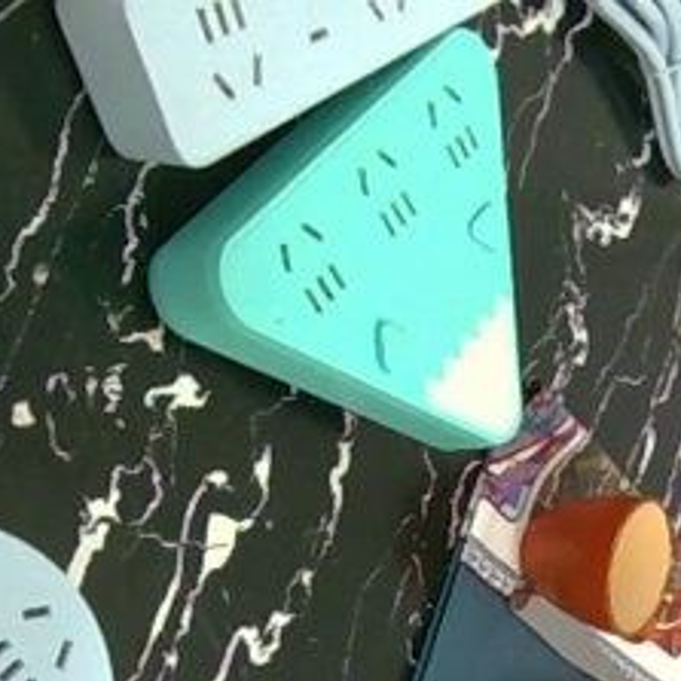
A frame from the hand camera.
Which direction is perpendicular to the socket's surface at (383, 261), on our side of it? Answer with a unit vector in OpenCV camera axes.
(0.69, -0.09, -0.71)
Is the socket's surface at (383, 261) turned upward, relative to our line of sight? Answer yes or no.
yes
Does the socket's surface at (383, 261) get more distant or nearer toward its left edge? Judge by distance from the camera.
nearer
